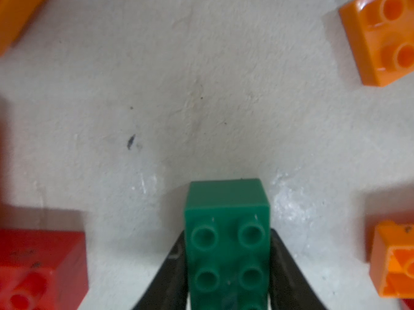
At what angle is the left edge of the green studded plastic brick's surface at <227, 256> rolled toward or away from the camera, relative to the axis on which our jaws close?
Toward the camera by 2 deg
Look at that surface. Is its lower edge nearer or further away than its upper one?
Further away
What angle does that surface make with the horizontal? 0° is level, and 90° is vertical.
4 deg
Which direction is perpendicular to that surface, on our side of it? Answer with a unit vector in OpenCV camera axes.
[-0.06, 0.29, -0.95]
